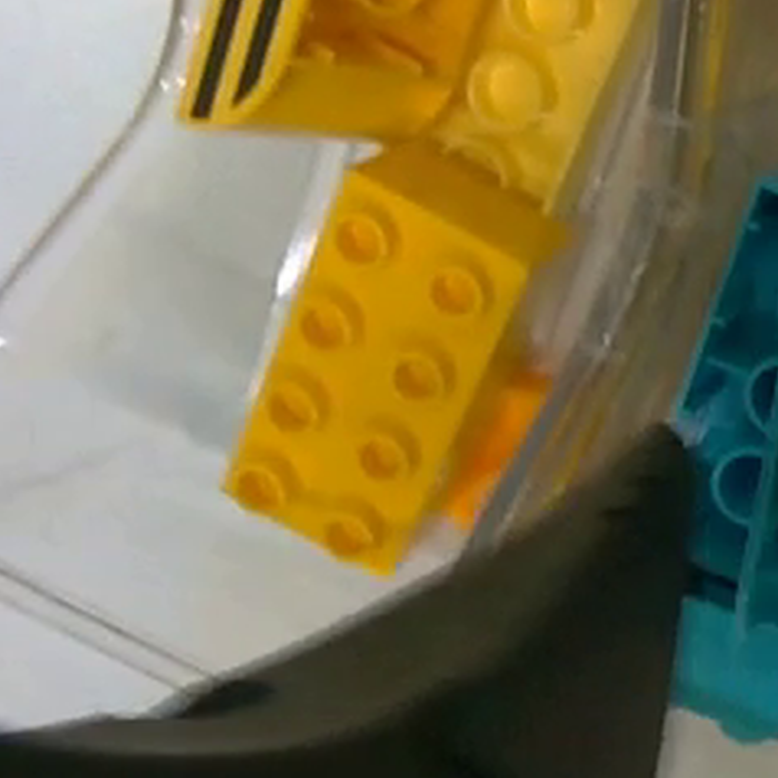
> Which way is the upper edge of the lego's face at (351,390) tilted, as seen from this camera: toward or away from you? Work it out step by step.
Normal (right, down, forward): [-0.46, 0.33, -0.82]
Result: toward
